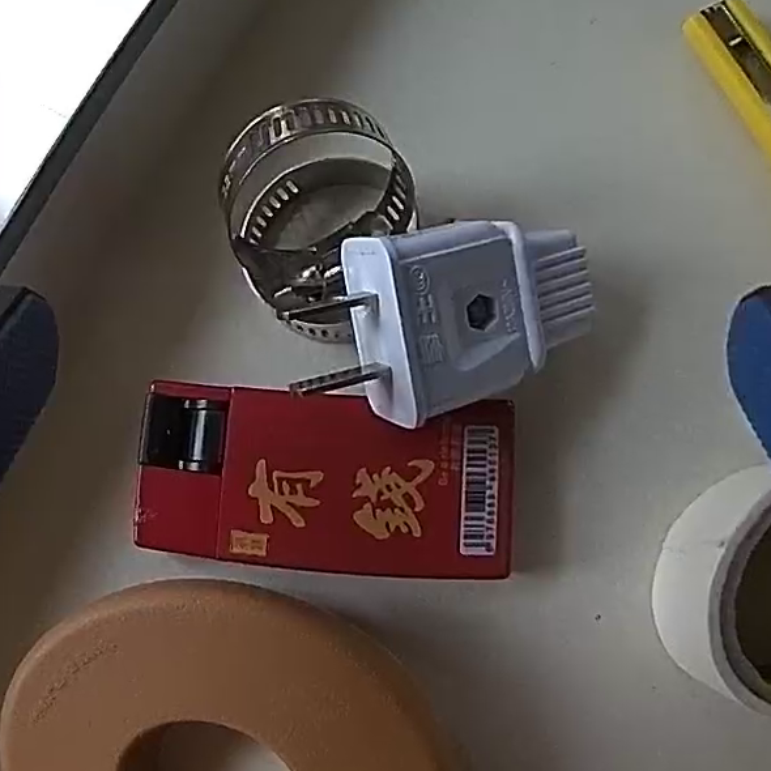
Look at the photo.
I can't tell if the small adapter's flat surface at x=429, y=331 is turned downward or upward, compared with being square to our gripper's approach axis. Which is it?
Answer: Up.
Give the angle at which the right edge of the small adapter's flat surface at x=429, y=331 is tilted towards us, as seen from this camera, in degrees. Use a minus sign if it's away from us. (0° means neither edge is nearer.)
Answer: -32
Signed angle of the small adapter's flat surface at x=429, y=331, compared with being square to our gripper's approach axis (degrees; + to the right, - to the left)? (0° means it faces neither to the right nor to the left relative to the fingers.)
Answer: 32
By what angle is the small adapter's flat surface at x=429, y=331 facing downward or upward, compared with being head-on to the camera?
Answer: Down by 6°.
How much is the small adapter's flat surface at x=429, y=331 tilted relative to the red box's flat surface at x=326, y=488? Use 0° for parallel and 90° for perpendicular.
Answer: 37°.
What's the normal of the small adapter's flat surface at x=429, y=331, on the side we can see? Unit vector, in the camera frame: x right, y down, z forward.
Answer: [0.48, 0.15, -0.86]
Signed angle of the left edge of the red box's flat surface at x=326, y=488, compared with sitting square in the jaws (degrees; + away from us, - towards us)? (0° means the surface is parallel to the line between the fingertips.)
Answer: 4
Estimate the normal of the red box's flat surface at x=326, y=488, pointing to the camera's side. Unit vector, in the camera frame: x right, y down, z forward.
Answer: [-0.06, -0.15, -0.99]
